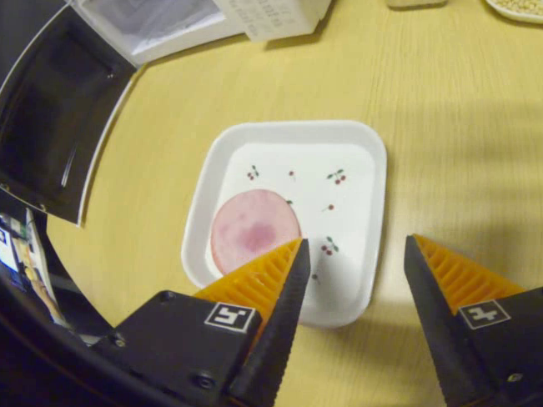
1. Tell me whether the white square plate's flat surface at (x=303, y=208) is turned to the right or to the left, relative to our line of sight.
left
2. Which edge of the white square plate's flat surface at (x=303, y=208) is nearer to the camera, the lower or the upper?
lower
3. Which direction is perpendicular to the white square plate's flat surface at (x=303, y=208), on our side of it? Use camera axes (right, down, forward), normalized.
[-0.51, -0.21, -0.83]
